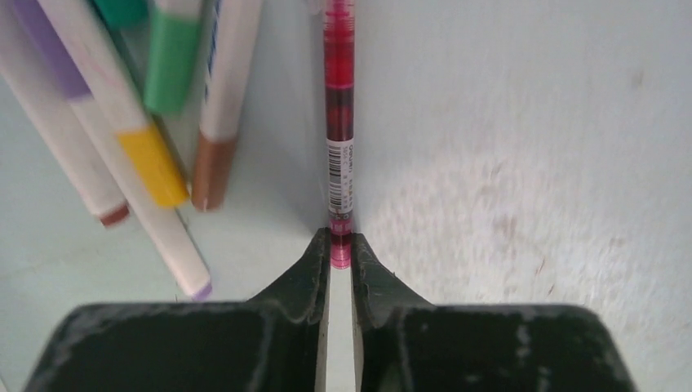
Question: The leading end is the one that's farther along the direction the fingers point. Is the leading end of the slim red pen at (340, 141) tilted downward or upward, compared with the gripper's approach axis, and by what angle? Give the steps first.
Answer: Ends: upper (338, 0); lower (342, 268)
Axis, lower to upper (right, down, forward): (-0.01, -0.85, -0.52)
Fingers: (0.00, -0.77, 0.64)
Result: 71° upward

